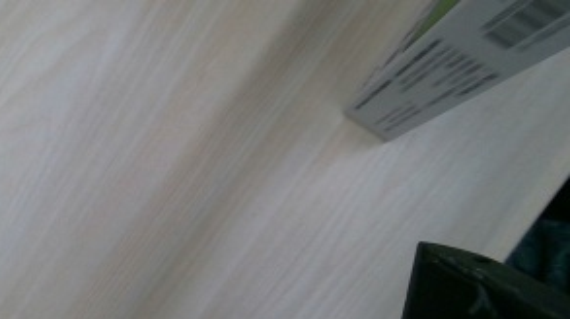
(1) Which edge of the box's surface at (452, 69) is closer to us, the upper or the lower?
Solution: upper
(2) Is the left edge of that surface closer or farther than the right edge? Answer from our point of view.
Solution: farther
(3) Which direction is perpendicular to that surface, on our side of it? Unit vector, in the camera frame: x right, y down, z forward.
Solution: x=-0.52, y=0.81, z=-0.28
